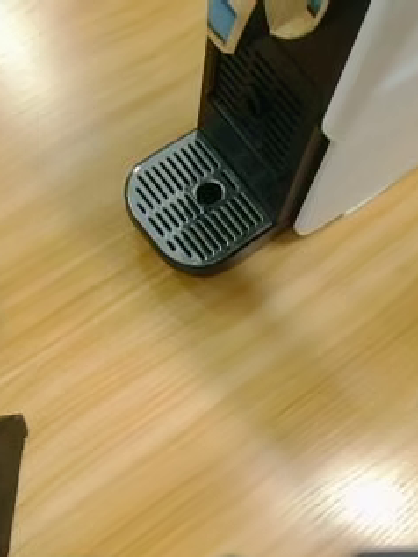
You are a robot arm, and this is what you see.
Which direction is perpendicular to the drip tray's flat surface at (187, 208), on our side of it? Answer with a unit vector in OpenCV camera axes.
x=0.08, y=-0.41, z=-0.91

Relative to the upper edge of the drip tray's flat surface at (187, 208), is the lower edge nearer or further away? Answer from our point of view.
Nearer

